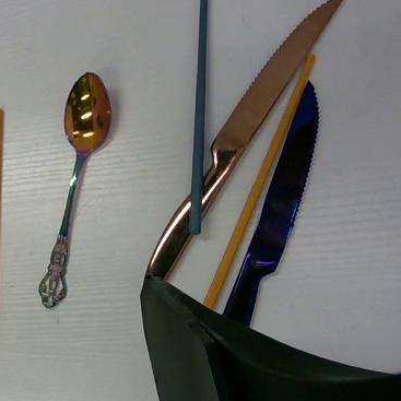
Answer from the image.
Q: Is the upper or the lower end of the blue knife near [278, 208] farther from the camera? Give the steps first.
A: Ends: upper [320, 84]; lower [238, 322]
Axis, lower to upper (right, down, forward): [0.30, -0.95, 0.12]
Result: Upper.
